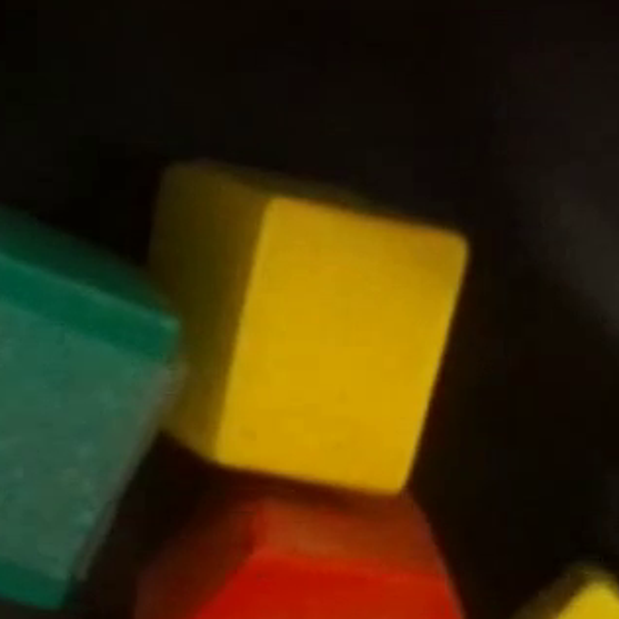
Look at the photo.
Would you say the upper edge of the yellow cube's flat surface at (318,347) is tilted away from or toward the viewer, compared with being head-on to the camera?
Toward the viewer.
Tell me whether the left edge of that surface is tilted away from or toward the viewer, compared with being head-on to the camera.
Toward the viewer.
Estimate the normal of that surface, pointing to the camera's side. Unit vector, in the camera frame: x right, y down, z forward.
[0.38, 0.25, -0.89]
